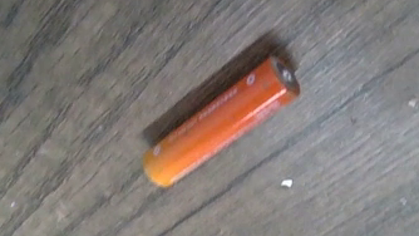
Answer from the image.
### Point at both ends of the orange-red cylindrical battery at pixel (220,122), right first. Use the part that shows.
(291,70) and (147,176)

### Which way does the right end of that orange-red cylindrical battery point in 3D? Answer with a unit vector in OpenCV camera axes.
(0.69, -0.53, -0.49)

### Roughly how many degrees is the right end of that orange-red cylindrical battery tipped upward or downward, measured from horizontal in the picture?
37° up.

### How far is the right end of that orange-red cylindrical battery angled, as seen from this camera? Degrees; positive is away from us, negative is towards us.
-30

